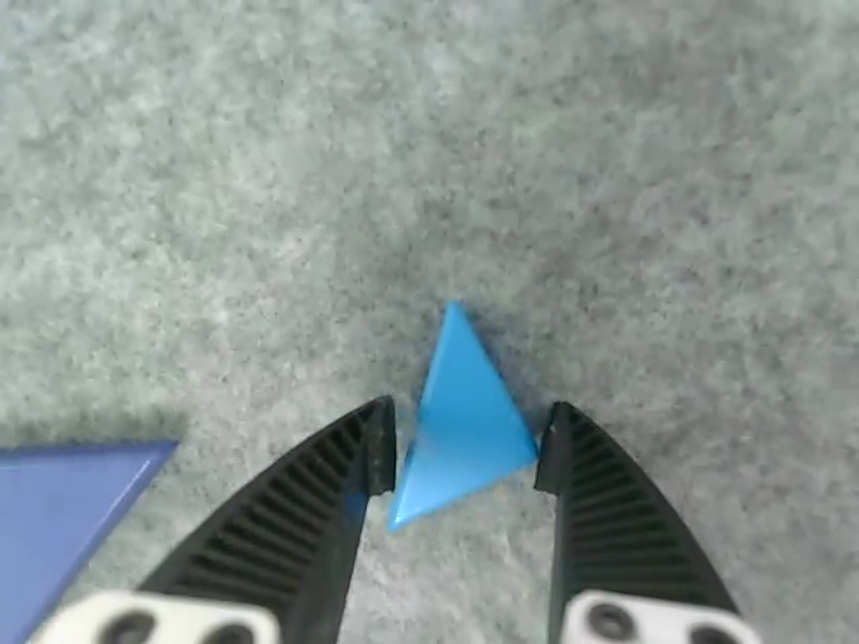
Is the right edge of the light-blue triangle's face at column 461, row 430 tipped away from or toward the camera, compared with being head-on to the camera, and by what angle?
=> Toward by 4°
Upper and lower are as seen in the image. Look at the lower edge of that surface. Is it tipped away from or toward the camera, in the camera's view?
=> Away
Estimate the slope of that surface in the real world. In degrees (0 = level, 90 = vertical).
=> 0°
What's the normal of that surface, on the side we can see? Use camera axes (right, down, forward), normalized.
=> [-0.12, 0.16, -0.98]
